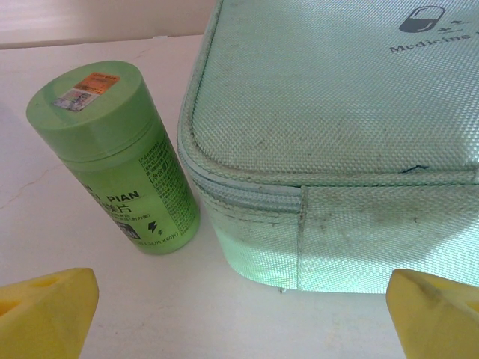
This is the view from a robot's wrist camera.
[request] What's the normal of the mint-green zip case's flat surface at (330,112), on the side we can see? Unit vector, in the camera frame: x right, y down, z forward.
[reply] (-0.13, -0.62, -0.77)
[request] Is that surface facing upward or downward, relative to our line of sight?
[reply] Up
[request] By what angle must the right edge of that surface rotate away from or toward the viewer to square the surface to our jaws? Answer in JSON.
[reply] {"turn": "away", "degrees": 7}
